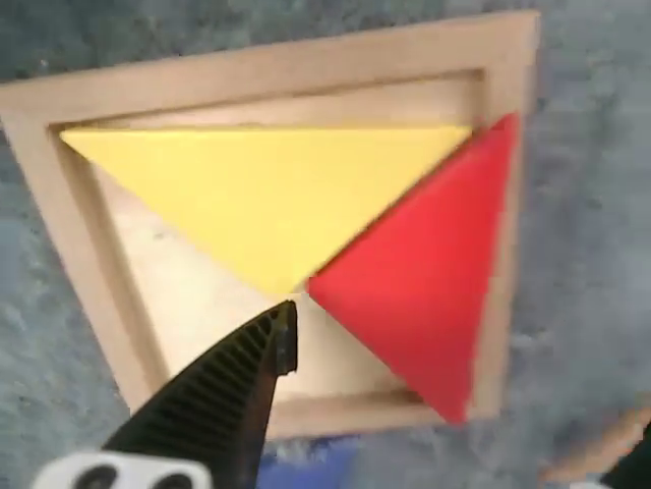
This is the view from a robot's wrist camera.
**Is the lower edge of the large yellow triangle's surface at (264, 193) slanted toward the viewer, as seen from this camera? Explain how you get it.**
Normal (right, down, forward): [0.03, 0.45, -0.89]
Result: no

